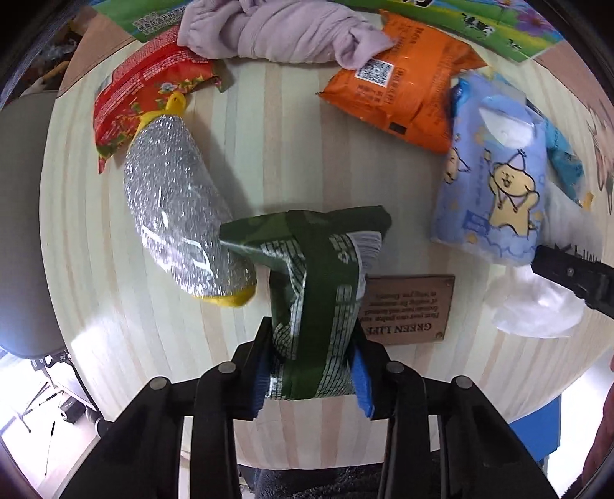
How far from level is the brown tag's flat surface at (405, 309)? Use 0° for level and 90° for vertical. 0°.
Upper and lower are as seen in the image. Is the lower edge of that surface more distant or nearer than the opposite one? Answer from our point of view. More distant.
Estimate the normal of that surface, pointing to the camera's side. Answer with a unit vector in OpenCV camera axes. [-0.03, 0.17, -0.98]
